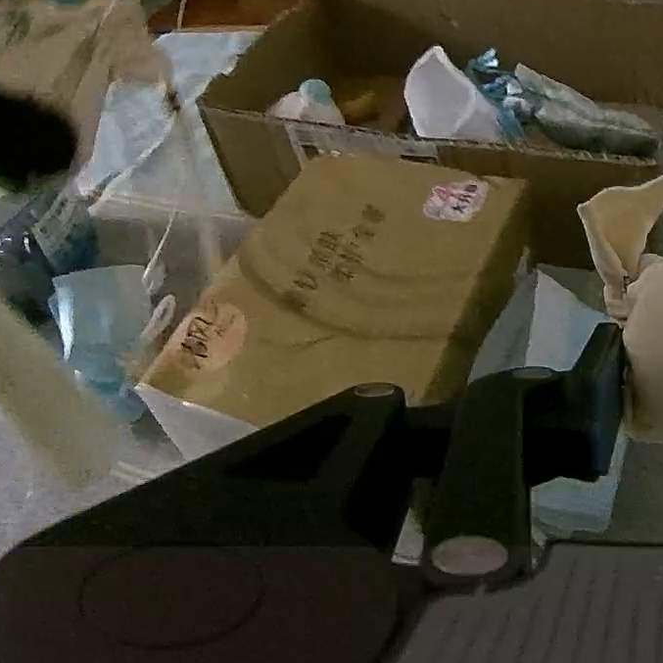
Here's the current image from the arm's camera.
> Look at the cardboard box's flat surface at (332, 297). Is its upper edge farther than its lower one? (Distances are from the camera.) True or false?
true
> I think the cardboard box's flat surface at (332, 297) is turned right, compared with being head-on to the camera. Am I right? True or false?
false
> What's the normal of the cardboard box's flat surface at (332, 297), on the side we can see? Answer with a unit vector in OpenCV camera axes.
x=-0.25, y=-0.65, z=-0.71
